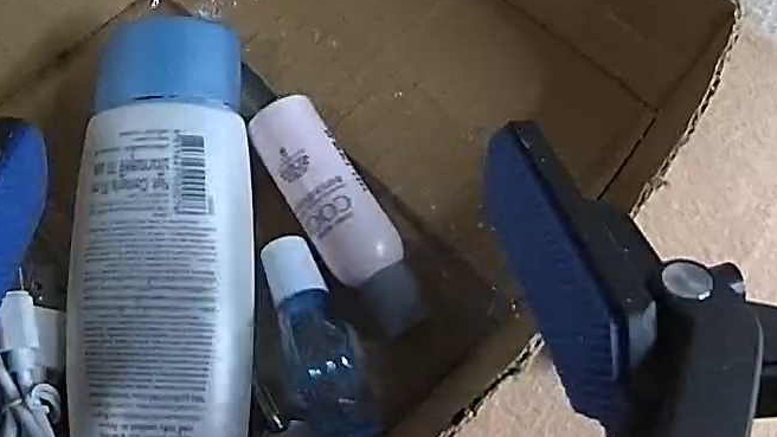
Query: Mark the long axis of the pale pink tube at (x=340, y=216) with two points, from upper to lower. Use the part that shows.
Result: (x=267, y=105) and (x=414, y=325)
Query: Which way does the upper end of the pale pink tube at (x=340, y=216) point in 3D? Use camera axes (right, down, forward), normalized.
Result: (-0.56, -0.81, 0.15)
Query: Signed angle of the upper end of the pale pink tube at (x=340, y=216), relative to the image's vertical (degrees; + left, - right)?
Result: 34
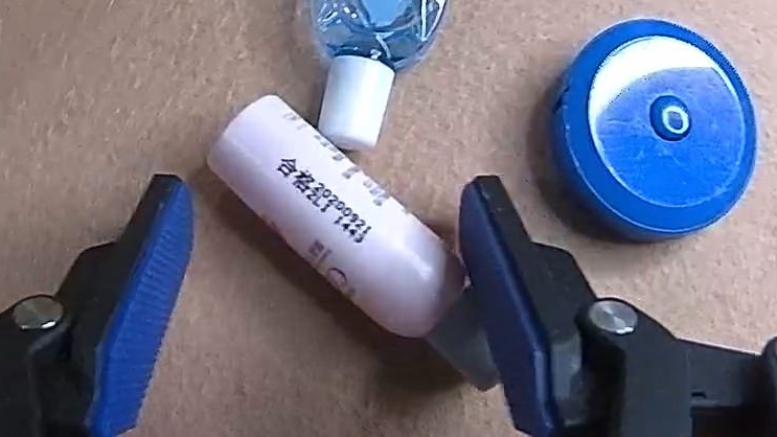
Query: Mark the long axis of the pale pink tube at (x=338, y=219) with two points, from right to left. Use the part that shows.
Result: (x=444, y=317) and (x=235, y=117)
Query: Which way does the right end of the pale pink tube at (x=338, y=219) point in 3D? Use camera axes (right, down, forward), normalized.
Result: (0.73, 0.69, -0.03)
